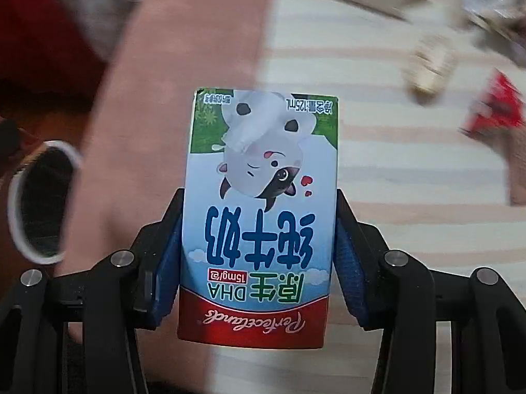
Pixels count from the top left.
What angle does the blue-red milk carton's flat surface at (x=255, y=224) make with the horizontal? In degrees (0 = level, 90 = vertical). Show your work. Normal (right, down, forward): (0.04, -0.01, -1.00)
Up: (-0.22, -0.18, -0.96)
Result: 18 degrees
